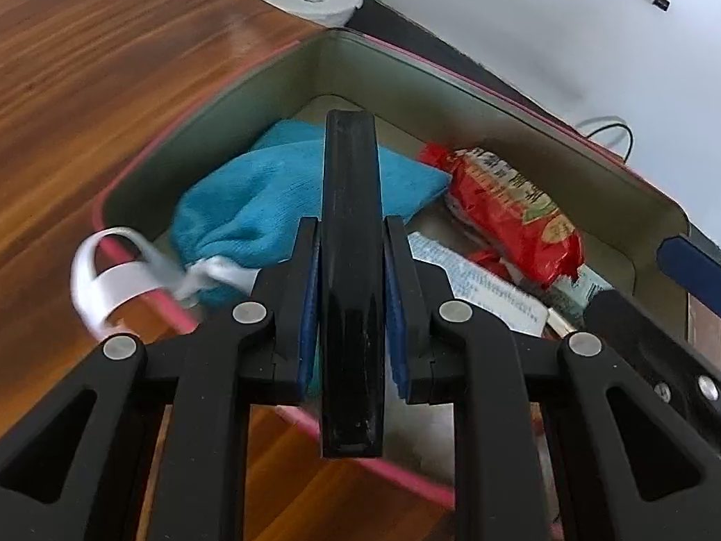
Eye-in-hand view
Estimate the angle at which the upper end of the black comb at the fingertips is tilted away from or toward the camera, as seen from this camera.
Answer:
Away from the camera by 10°.
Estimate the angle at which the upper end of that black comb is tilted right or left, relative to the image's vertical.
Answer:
0°.
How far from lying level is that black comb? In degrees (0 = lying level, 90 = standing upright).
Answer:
14°.
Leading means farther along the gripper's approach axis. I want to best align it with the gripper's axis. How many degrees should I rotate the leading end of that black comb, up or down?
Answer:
Turn it down by 44°.
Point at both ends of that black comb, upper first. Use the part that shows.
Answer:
column 351, row 109 and column 353, row 458
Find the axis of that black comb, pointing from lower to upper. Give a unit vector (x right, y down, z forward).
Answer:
x=-0.01, y=-0.98, z=0.19
